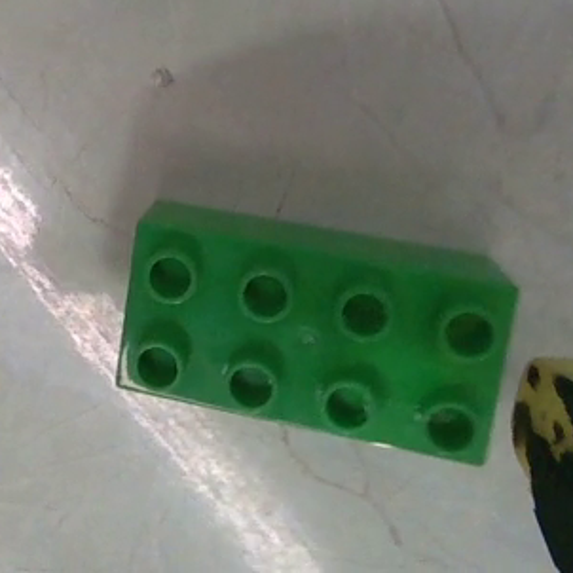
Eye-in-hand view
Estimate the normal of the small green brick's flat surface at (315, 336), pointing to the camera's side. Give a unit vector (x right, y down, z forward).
x=-0.03, y=0.30, z=-0.95
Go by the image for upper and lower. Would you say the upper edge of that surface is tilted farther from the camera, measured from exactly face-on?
no
